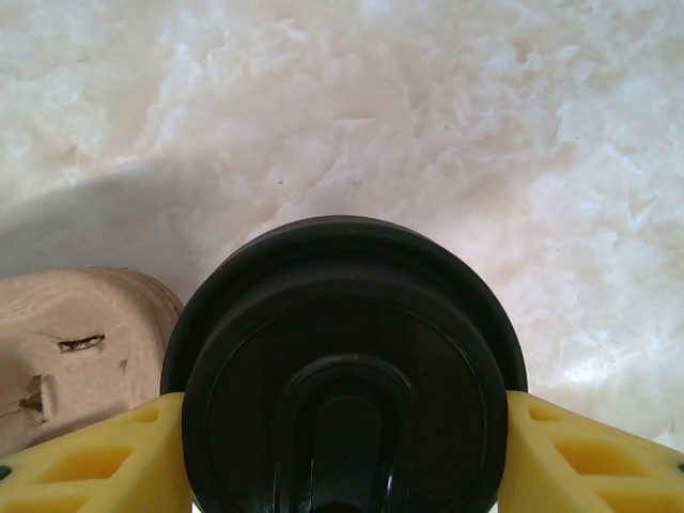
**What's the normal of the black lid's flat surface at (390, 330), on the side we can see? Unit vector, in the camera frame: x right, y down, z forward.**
[0.02, 0.11, -0.99]

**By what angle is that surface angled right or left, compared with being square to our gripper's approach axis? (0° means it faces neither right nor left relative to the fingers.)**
1° right

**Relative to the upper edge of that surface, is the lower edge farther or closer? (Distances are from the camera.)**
Farther

